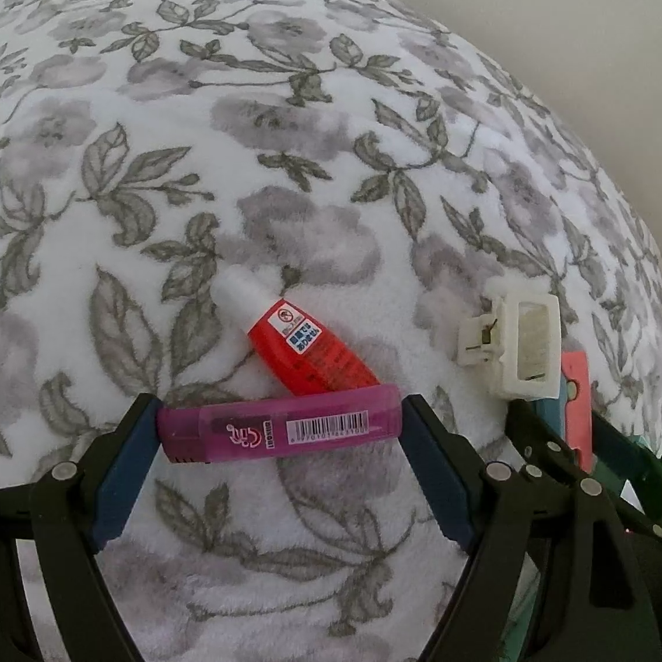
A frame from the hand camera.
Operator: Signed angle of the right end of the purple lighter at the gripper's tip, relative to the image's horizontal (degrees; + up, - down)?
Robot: 7
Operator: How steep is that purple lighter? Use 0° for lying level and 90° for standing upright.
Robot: 8 degrees.
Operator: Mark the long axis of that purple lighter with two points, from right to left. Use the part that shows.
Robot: (402,408) and (158,439)
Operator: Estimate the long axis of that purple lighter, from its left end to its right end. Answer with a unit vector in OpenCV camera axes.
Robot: x=0.98, y=-0.13, z=0.17
